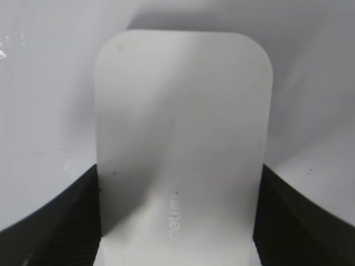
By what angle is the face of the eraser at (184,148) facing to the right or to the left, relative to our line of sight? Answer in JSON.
{"direction": "left", "degrees": 3}
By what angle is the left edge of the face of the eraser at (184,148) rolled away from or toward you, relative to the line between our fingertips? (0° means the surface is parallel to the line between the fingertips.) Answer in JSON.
{"direction": "away", "degrees": 5}
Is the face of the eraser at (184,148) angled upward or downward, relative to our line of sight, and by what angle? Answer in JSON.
{"direction": "down", "degrees": 18}
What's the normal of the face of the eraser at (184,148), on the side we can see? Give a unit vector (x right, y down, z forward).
x=-0.07, y=0.26, z=-0.96
